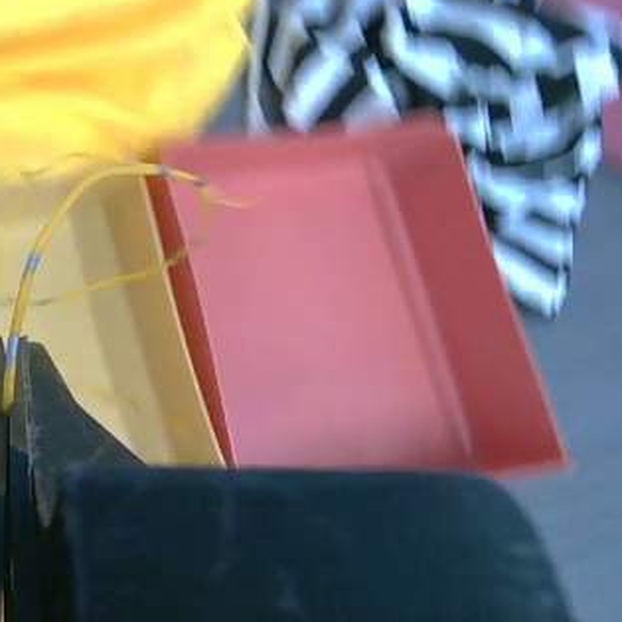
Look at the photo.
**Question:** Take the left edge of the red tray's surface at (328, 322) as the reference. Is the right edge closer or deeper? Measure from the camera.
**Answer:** deeper

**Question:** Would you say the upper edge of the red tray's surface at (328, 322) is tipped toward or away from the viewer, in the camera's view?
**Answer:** away

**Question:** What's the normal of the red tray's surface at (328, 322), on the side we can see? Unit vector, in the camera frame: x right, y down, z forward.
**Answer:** (0.53, -0.21, -0.82)

